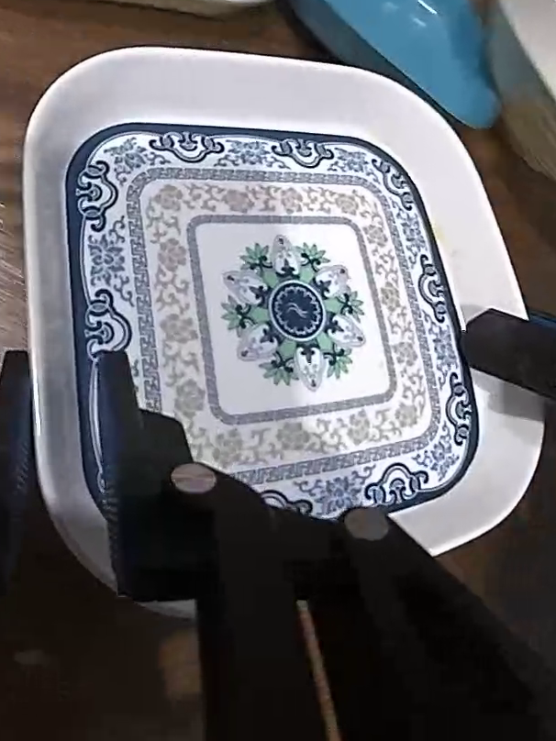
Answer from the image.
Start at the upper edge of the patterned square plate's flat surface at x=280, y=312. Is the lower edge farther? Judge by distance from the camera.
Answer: No.
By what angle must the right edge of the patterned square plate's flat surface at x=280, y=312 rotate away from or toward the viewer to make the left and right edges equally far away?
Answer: Turn it toward the viewer by 27 degrees.
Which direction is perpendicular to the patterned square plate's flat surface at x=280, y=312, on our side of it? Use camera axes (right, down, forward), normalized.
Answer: x=0.43, y=-0.18, z=-0.88
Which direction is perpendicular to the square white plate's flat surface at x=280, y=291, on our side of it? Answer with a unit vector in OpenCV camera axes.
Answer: x=0.43, y=-0.17, z=-0.89
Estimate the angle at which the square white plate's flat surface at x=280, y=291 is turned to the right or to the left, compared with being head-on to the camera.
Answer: Right by 27 degrees.
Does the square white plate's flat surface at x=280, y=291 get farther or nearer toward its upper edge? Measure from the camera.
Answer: Farther.
